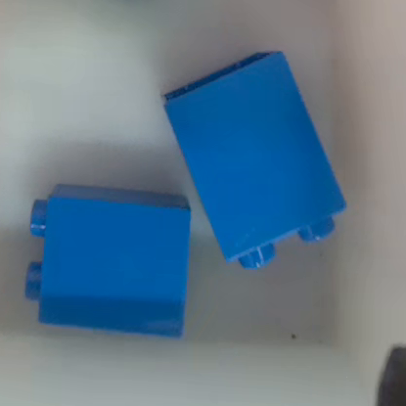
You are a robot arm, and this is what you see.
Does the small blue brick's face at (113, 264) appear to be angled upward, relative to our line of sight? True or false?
false
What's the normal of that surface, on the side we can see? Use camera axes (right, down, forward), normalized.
(0.10, 0.19, -0.98)
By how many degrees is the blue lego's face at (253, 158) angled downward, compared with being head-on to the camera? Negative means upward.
7
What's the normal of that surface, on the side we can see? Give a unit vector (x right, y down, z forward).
(0.06, 0.19, -0.98)
